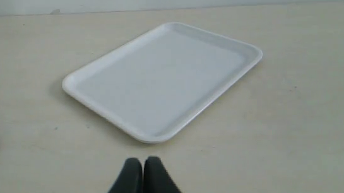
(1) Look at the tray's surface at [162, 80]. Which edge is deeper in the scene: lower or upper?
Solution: The upper edge.
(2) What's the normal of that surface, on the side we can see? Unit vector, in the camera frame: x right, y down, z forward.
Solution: x=-0.01, y=-0.78, z=-0.63
